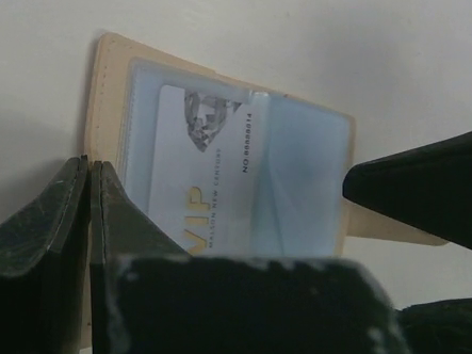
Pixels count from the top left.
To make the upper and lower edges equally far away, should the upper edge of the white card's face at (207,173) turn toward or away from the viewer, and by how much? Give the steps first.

Normal (right, down, forward): (0.72, 0.10, -0.68)
Result: turn it 8 deg away from the viewer

